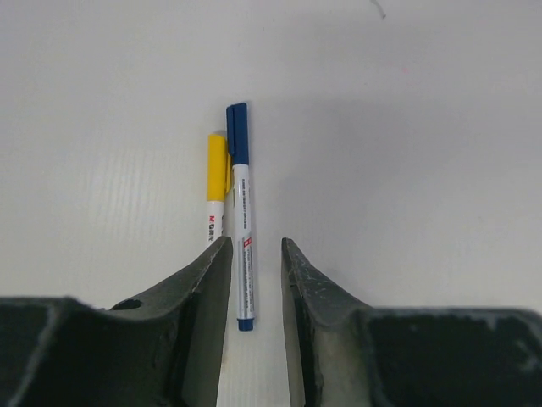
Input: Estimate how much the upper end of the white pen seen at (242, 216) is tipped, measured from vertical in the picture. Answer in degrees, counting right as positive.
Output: -2
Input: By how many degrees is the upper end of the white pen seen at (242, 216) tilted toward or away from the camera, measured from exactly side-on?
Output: 2° away
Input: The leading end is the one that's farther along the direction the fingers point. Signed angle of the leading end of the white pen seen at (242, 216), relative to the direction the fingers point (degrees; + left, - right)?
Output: 3
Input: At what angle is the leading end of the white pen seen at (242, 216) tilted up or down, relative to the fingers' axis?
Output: 36° up
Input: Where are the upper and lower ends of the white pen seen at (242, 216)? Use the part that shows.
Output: (237, 103) and (246, 331)
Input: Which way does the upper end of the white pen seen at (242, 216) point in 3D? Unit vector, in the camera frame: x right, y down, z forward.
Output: (-0.04, -1.00, 0.07)
